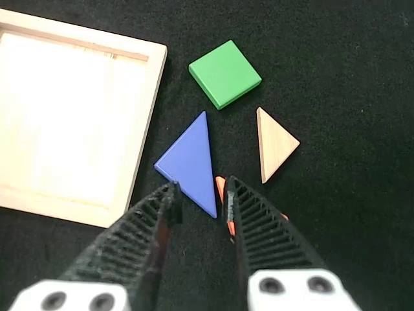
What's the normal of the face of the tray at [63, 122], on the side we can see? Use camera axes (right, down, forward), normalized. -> x=0.08, y=-0.22, z=-0.97
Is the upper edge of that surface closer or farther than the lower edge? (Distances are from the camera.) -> Farther.
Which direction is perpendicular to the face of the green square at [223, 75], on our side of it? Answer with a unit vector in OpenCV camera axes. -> x=0.08, y=-0.22, z=-0.97
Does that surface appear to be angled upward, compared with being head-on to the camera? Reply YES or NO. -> YES
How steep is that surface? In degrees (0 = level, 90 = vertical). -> 1°.
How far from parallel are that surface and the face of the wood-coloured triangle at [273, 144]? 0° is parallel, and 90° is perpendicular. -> 1°.
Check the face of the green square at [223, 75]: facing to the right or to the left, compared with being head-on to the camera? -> Right.
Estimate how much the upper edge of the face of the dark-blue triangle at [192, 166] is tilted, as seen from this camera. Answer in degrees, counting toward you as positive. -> -12
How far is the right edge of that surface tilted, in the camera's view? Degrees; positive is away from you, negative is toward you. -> 3
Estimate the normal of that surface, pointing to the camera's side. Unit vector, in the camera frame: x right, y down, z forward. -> x=0.10, y=-0.24, z=-0.97
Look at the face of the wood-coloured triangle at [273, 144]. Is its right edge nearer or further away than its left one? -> Further away.
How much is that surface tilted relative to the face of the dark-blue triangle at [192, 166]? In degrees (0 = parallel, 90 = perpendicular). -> 3°.
